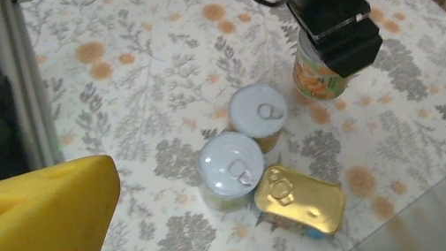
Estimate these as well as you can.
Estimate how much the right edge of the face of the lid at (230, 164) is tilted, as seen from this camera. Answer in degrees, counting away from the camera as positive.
2

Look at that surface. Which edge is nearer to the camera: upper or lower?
lower

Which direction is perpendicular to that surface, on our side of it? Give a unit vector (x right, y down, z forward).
x=0.02, y=-0.37, z=-0.93

